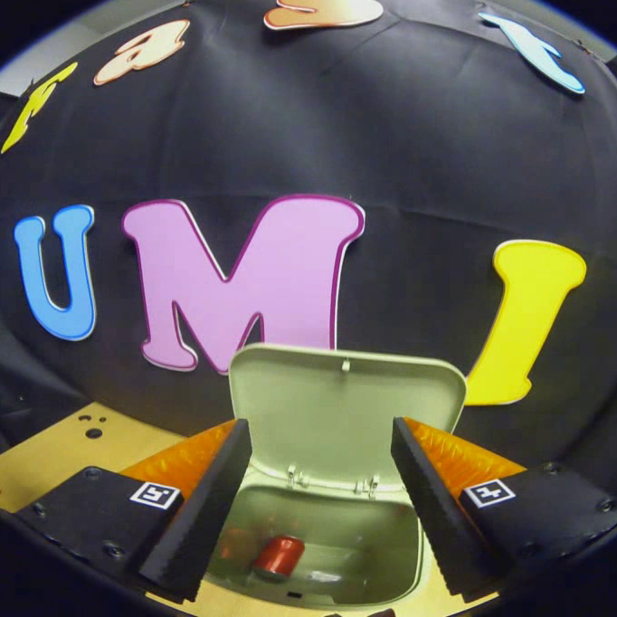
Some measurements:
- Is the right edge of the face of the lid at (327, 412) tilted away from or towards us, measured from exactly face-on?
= Towards.
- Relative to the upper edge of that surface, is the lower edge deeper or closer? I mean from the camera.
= Deeper.
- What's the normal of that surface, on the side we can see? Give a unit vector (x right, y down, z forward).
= [-0.27, 0.30, -0.91]
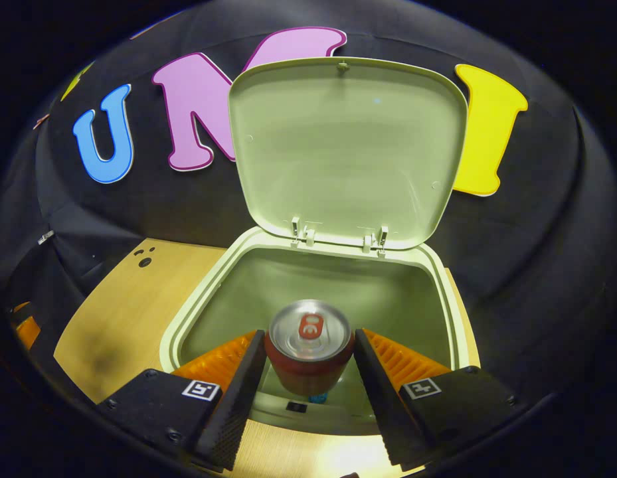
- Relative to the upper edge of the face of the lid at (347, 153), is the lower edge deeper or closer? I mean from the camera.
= Deeper.
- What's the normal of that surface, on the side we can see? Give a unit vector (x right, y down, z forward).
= [-0.27, 0.62, -0.74]
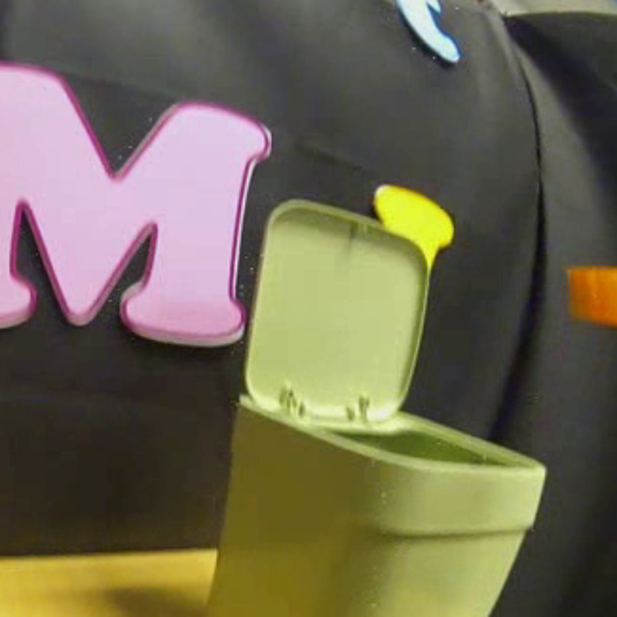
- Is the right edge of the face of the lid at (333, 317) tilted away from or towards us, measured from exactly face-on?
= Away.
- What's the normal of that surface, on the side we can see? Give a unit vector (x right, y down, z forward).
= [0.58, 0.08, -0.81]
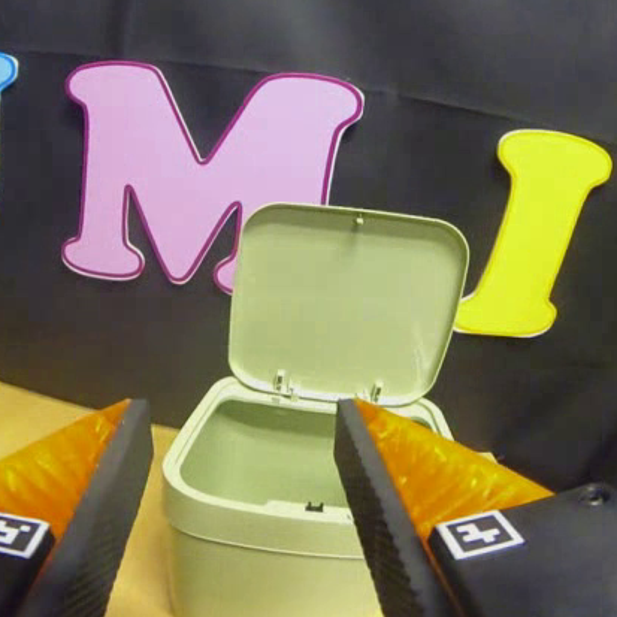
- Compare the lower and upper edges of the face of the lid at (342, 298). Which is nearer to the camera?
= Upper.
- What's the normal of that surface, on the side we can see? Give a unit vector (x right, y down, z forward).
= [-0.12, 0.38, -0.92]
